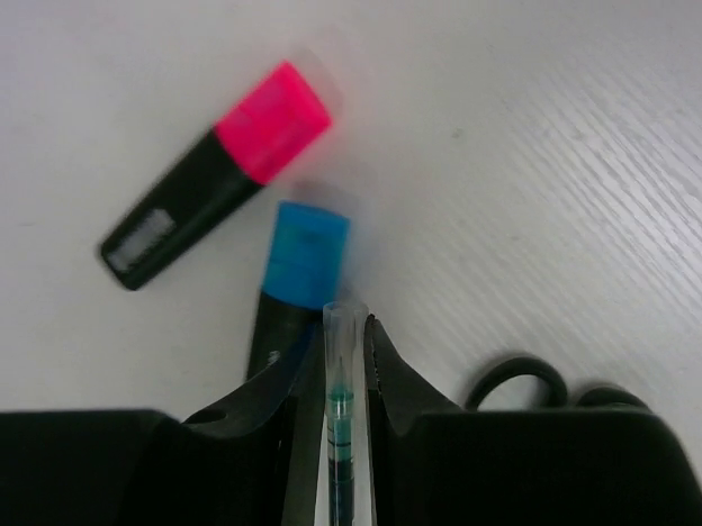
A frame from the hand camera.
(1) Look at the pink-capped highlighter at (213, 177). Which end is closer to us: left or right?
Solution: right
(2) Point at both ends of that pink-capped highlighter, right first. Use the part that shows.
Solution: (309, 82) and (113, 277)
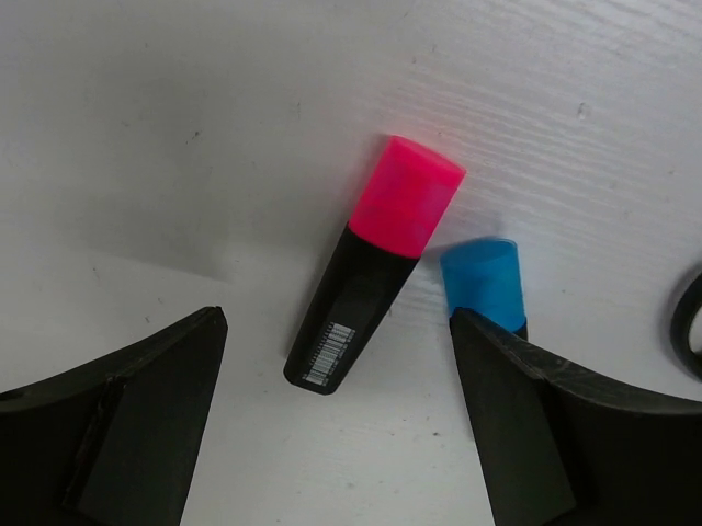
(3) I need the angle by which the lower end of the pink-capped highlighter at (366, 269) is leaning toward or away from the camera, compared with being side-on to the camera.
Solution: 30° away
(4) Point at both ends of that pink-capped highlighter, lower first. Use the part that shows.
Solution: (302, 389) and (429, 149)
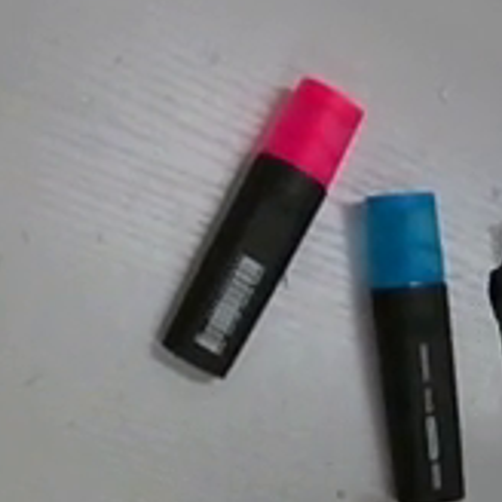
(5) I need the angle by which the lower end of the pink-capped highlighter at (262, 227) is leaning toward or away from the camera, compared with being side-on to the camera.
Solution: 15° toward
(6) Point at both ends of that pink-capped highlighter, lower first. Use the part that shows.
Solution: (188, 364) and (335, 90)
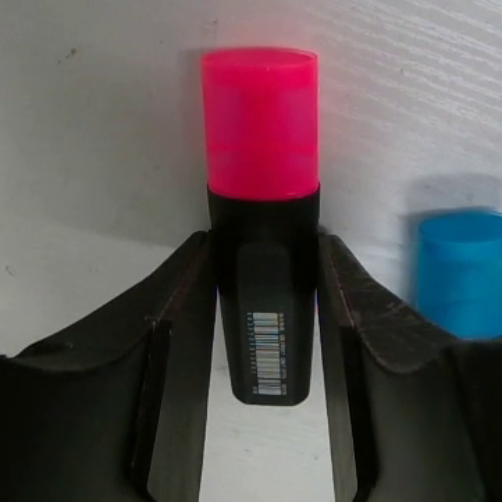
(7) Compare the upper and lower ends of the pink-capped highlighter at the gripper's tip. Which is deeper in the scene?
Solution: lower
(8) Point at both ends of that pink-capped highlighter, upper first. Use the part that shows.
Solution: (254, 47) and (275, 405)
